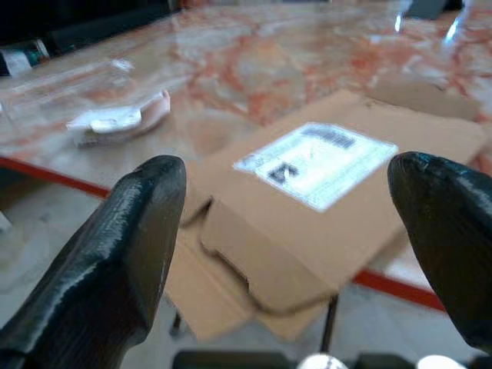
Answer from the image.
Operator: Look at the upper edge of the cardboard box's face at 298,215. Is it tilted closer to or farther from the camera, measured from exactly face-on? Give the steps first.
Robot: Normal (right, down, forward): (-0.07, -0.78, -0.63)
Result: Farther from the camera.
